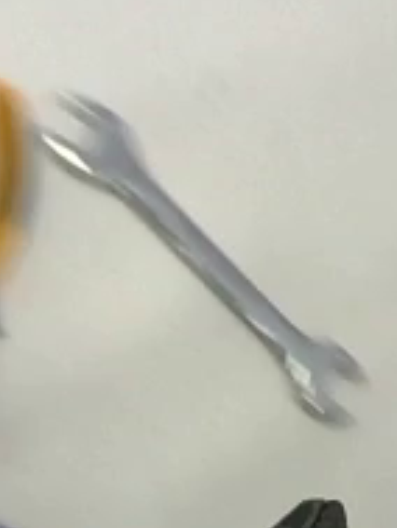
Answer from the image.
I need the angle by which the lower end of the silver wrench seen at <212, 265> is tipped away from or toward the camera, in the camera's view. Away from the camera by 9°
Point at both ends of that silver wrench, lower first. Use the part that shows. <356, 412> and <53, 104>
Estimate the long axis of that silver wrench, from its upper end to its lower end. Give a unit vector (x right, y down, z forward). x=0.69, y=0.71, z=0.14
